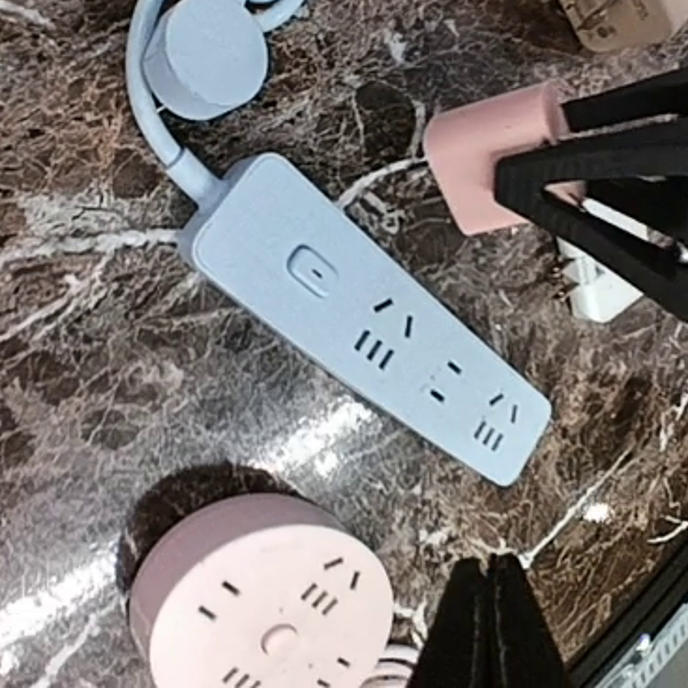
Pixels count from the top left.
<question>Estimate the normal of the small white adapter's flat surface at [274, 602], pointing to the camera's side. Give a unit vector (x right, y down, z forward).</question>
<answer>(0.48, 0.20, -0.85)</answer>
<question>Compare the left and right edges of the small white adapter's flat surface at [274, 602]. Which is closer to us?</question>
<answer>Left</answer>
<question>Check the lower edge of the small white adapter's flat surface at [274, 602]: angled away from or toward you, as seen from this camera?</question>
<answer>Away</answer>
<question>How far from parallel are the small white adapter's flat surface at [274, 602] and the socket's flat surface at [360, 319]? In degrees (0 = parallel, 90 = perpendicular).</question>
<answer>0°</answer>
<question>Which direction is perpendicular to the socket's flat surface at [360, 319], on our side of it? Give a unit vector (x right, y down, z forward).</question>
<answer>(0.48, 0.20, -0.85)</answer>
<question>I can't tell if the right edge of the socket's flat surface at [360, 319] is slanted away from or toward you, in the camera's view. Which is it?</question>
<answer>Away</answer>
